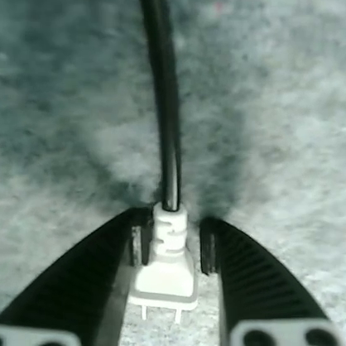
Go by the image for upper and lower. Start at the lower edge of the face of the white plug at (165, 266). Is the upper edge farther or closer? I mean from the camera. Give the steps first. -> Normal (right, down, forward): [0.00, 0.50, -0.86]
Result: closer
